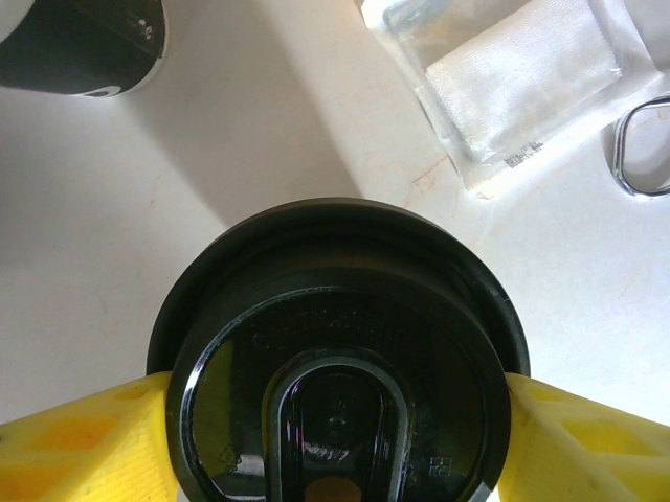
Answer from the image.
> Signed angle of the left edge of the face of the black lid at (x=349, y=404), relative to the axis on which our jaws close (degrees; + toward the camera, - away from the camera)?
-1
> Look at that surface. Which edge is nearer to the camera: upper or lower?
upper
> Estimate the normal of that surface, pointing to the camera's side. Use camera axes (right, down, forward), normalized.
(-0.02, 0.22, -0.97)
